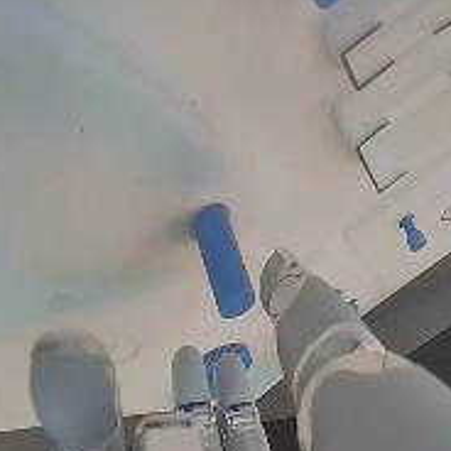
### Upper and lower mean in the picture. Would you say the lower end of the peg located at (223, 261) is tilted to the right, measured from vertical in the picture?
yes

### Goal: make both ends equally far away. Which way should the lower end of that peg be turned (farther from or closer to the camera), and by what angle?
turn it 36° farther from the camera

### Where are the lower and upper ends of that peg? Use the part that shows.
(240, 315) and (206, 207)

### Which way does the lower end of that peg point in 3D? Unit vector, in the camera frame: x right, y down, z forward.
(0.29, 0.72, -0.63)

